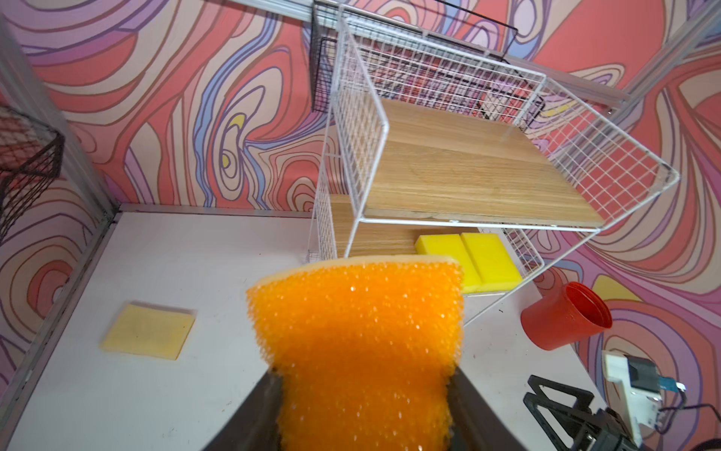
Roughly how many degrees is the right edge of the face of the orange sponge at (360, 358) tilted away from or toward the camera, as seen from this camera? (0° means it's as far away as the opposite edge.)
1 deg away
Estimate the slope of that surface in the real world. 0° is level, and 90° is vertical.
38 deg
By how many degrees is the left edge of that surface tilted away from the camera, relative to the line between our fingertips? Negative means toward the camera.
-1
